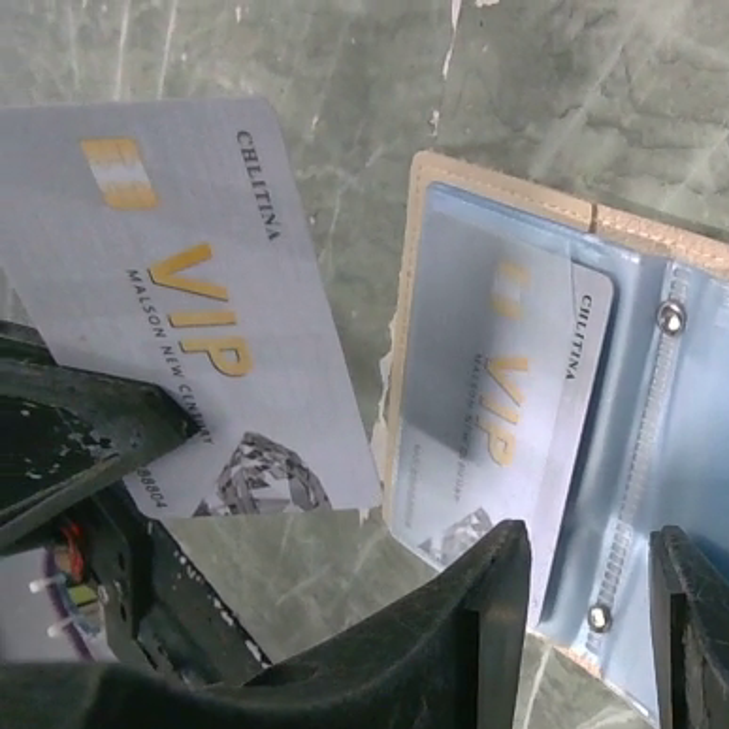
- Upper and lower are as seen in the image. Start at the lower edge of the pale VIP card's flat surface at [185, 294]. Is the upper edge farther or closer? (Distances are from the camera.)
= Closer.
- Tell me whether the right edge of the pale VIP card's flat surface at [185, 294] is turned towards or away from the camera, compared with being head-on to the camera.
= Towards.
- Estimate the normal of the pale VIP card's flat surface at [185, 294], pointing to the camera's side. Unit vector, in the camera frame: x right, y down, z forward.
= x=-0.21, y=0.51, z=-0.83
